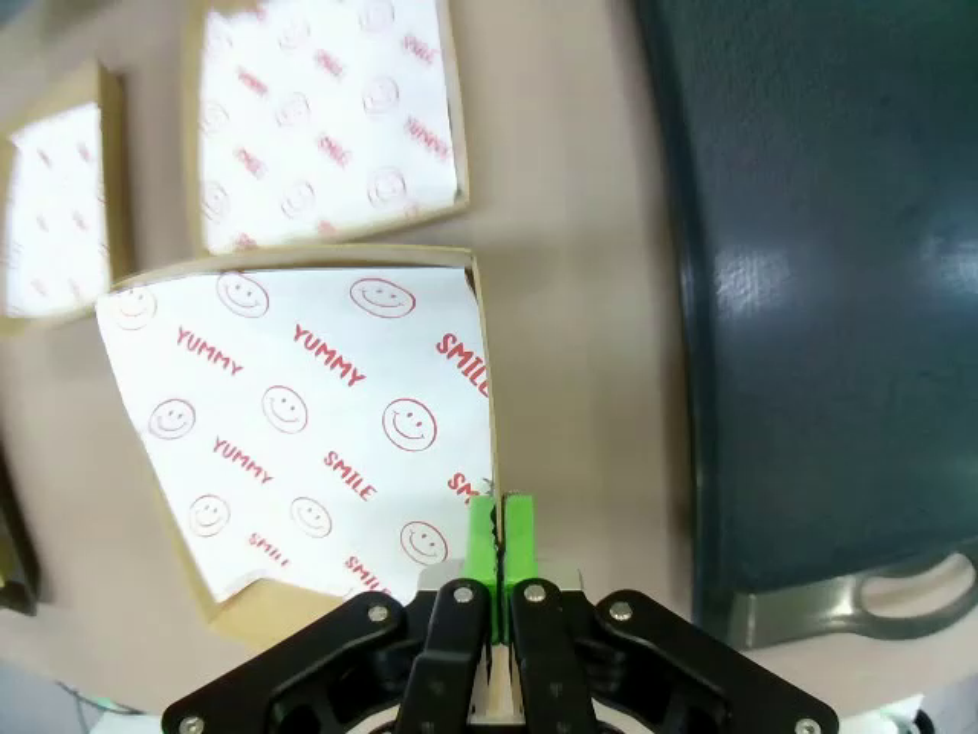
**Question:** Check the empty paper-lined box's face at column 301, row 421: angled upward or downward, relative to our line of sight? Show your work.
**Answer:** Normal (right, down, forward): [-0.12, 0.37, -0.92]
Result: down

